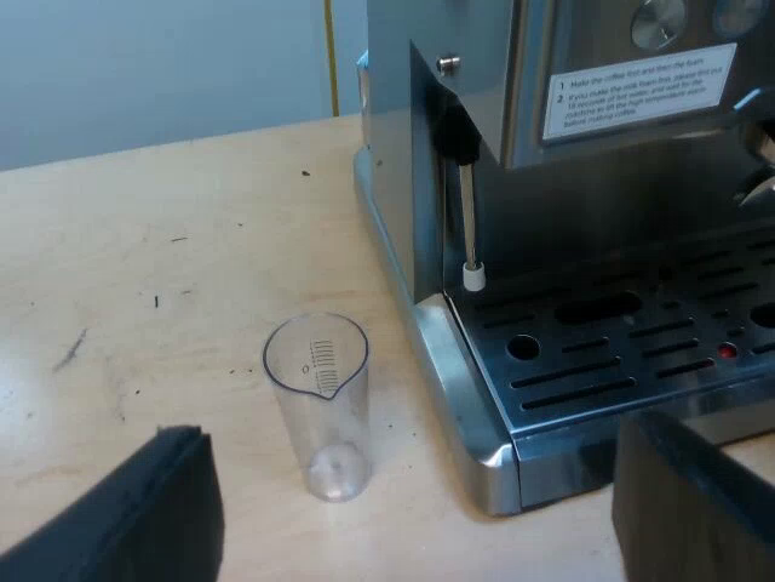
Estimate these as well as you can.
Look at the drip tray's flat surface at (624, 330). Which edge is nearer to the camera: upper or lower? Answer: lower
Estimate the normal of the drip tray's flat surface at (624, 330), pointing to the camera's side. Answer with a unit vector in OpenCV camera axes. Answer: [-0.03, -0.71, -0.71]
